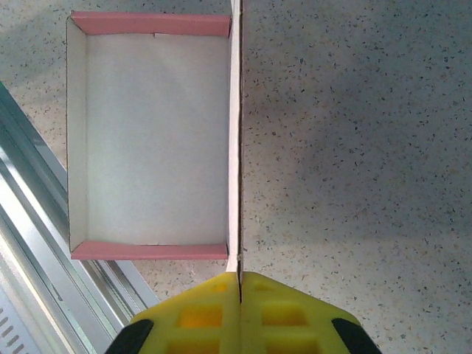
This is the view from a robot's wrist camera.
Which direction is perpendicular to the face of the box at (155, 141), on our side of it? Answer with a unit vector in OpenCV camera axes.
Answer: (0.08, 0.02, -1.00)
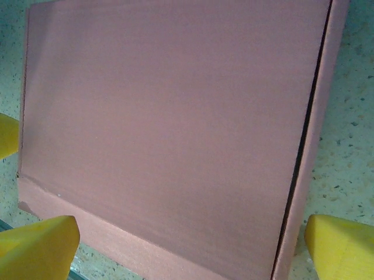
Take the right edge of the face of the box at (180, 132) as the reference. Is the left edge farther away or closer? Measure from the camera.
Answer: Farther away.
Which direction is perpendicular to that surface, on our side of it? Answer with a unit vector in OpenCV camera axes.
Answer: (-0.48, 0.01, -0.88)
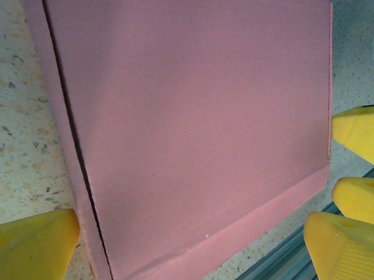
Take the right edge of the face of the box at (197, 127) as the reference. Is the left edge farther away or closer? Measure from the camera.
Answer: Closer.
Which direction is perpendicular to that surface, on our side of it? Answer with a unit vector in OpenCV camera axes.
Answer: (0.55, 0.11, -0.83)
